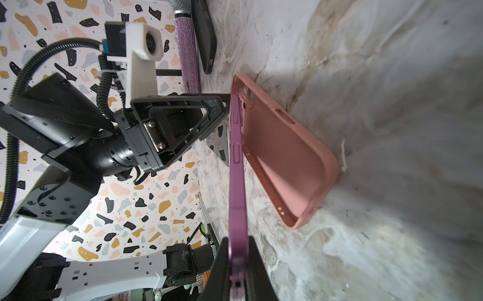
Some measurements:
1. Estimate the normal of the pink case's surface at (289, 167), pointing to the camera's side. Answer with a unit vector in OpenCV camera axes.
[-0.92, 0.17, -0.36]
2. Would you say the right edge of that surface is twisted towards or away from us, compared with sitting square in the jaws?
towards
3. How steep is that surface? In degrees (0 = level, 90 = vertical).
2°
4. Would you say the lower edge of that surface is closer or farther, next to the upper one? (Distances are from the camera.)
farther
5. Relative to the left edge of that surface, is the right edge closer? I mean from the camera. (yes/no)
yes
